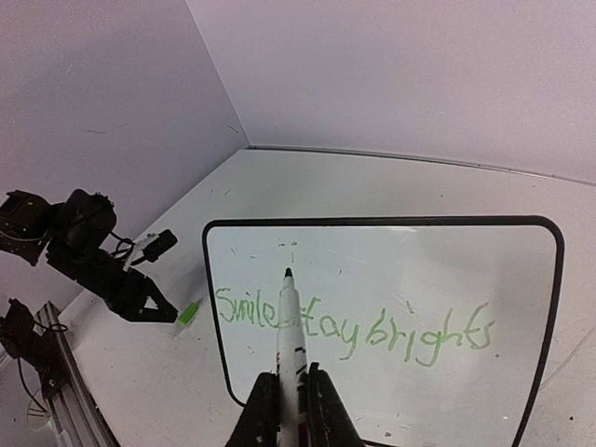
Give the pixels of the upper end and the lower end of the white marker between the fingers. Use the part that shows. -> column 291, row 268 and column 292, row 446
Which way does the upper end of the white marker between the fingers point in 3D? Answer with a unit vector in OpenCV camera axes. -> x=-0.02, y=-0.43, z=0.90
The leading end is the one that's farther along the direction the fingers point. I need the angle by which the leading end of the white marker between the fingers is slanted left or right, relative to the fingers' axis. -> 0°.
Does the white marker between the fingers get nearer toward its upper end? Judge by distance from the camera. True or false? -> False.
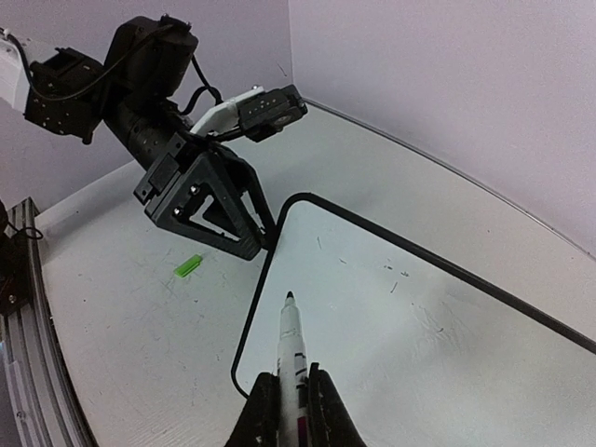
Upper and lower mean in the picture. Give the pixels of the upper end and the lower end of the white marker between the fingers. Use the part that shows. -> column 290, row 292 and column 294, row 446
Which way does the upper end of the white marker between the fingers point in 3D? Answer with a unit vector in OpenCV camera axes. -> x=-0.03, y=-0.33, z=0.94
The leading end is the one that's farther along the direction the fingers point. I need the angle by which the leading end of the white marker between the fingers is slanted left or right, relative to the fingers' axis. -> 1° left.
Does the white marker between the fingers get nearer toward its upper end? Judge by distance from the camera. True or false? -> False.
